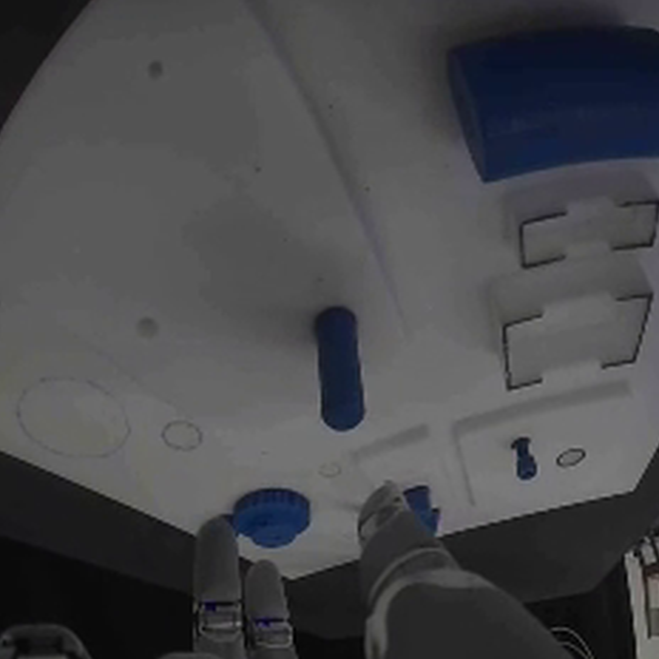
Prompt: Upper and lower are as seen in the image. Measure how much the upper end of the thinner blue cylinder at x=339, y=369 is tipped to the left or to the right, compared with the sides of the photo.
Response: 4 degrees left.

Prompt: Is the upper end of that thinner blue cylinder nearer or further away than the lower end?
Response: Further away.

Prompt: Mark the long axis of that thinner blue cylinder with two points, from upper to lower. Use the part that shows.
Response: x=335, y=307 and x=343, y=430

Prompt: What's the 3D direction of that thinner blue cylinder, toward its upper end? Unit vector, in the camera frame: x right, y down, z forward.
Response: [-0.06, -0.77, 0.63]

